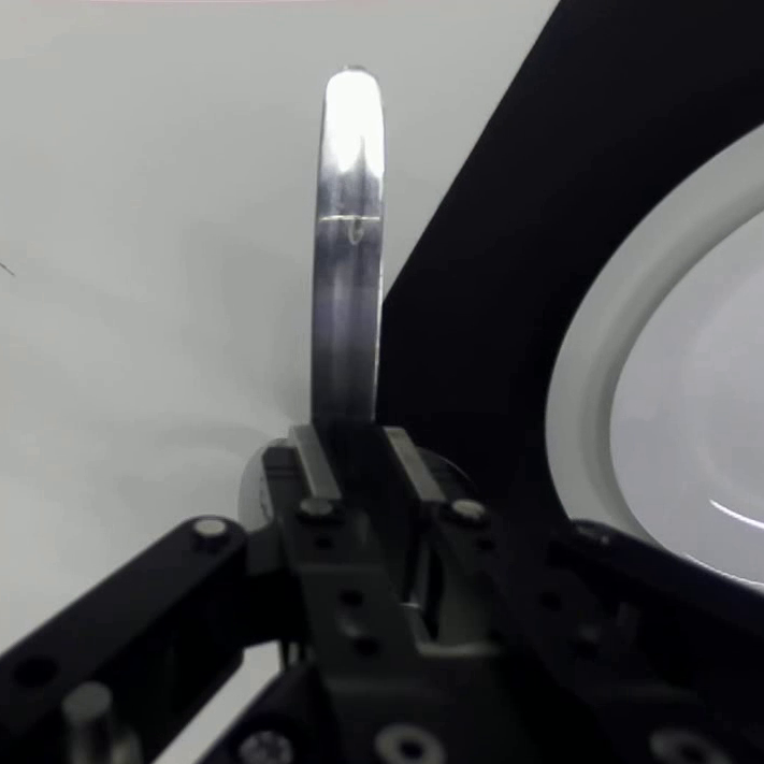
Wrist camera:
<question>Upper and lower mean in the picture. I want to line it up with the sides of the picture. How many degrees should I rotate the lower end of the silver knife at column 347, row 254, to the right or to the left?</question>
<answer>turn it 2° right</answer>
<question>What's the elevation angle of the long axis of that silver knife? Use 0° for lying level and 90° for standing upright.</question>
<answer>21°</answer>
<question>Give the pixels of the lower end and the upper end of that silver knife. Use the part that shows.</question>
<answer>column 340, row 424 and column 355, row 68</answer>
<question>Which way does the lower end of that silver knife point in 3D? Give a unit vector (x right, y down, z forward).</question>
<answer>[-0.05, 0.99, 0.15]</answer>
